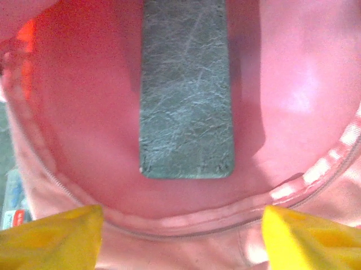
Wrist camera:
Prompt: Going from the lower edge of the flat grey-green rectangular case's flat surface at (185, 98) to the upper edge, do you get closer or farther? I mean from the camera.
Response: Farther.

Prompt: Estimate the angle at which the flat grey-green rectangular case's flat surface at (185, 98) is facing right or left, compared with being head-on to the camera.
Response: Left by 11°.

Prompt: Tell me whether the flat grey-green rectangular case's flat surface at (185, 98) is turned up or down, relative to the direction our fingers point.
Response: Up.

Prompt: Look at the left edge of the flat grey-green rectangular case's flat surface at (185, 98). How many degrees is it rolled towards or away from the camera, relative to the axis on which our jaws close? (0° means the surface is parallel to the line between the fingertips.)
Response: Away by 10°.

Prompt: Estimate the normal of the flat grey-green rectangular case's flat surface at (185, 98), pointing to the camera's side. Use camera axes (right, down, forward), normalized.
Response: (-0.19, -0.25, -0.95)

